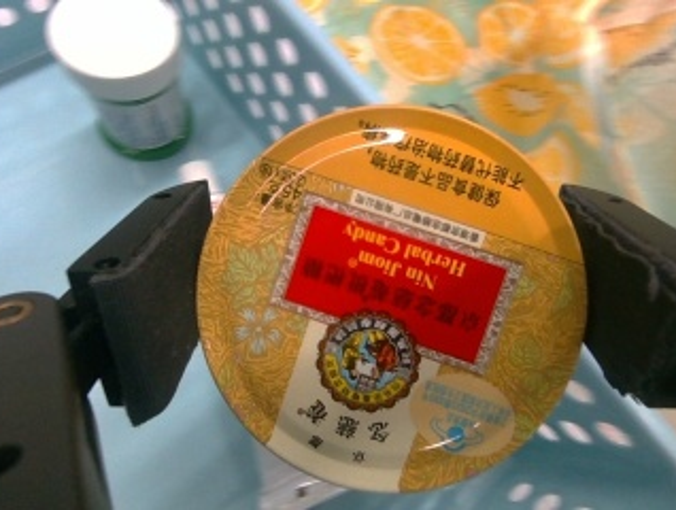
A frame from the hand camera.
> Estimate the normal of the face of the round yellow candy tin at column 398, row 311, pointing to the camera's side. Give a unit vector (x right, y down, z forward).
[-0.04, 0.00, -1.00]
